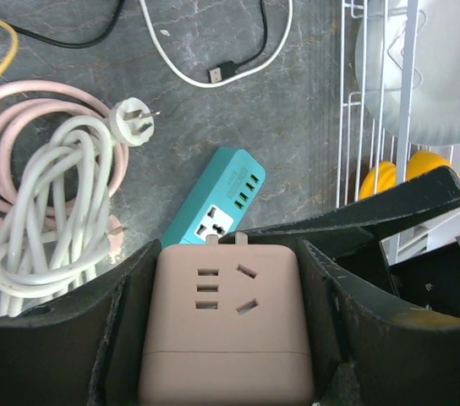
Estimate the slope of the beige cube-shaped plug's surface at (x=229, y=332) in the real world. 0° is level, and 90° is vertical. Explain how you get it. Normal (right, down, forward): x=-0.02, y=-0.67, z=-0.74
Up: x=0.59, y=0.21, z=-0.78
Result: 65°.
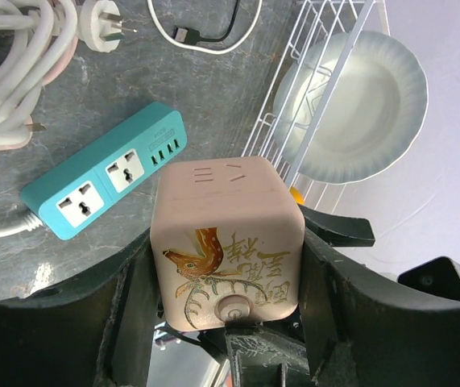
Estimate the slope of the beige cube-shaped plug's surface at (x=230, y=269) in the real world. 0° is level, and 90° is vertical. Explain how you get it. Normal (right, down, forward): x=0.10, y=0.44, z=-0.89
Up: x=0.76, y=0.42, z=-0.49
Result: 46°.
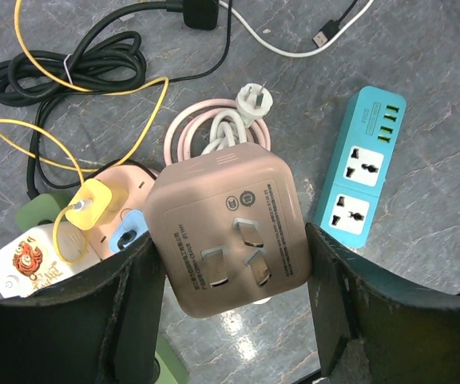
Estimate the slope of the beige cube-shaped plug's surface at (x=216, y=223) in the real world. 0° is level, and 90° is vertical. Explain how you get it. Normal (right, down, forward): x=0.09, y=0.24, z=-0.97
Up: x=-0.03, y=0.01, z=-1.00
Result: 15°.
